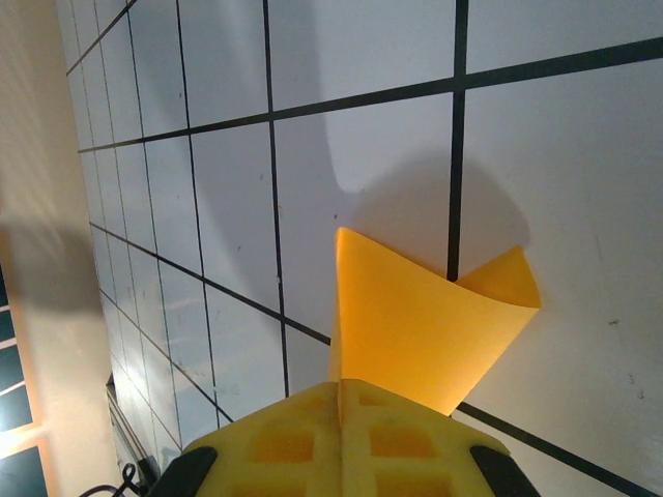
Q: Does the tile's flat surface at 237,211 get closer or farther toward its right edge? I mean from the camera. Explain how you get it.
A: Normal (right, down, forward): (-0.76, 0.16, -0.63)
Result: Closer
